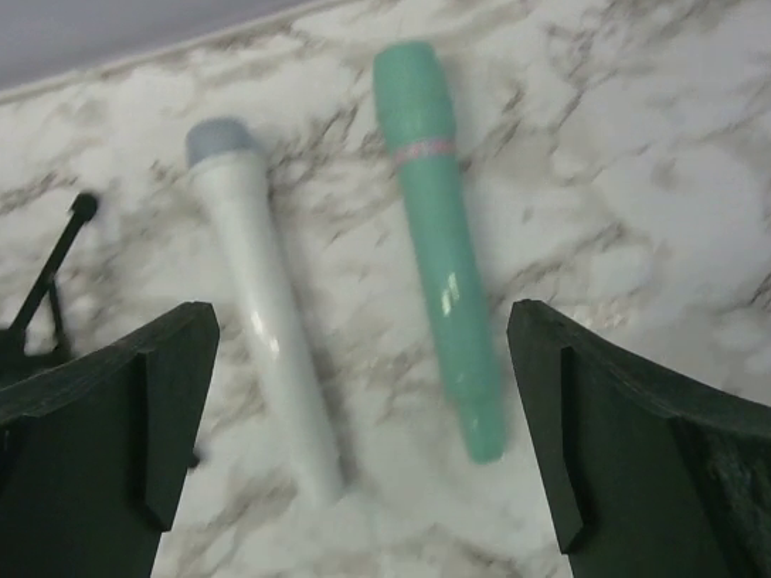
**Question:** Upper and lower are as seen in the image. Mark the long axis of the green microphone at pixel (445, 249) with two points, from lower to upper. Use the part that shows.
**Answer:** (487, 461) and (403, 43)

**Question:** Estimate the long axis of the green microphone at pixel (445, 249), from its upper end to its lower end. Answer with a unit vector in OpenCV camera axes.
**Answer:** x=0.19, y=0.98, z=-0.01

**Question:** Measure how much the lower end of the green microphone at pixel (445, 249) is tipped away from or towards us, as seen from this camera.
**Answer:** 4 degrees towards us

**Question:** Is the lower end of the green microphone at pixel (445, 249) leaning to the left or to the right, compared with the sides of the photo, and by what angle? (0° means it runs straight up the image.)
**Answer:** 11 degrees to the right

